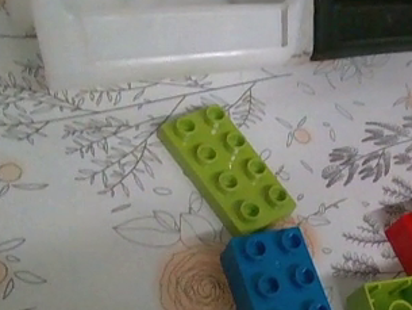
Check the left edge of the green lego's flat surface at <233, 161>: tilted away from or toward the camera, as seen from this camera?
Toward
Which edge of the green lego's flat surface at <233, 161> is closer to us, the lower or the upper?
Lower
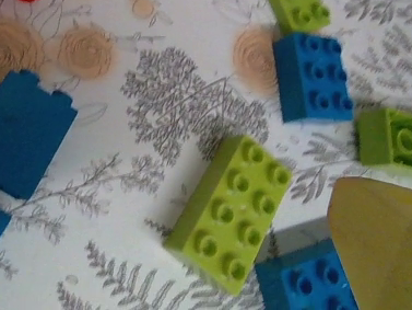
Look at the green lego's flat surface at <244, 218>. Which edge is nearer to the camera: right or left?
Left
